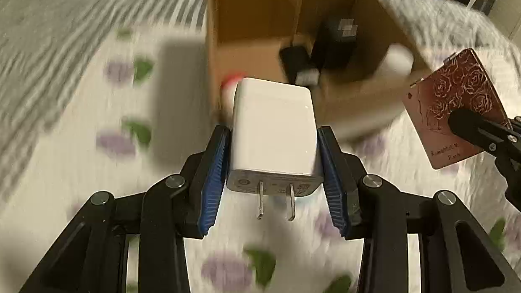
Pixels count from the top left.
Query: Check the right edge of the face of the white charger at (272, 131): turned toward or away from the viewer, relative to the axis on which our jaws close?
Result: Away
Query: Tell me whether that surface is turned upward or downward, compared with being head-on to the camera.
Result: Up
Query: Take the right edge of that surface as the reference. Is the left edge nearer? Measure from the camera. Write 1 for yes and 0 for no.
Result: 1
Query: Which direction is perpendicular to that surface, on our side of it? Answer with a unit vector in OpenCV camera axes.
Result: (0.18, -0.49, -0.85)
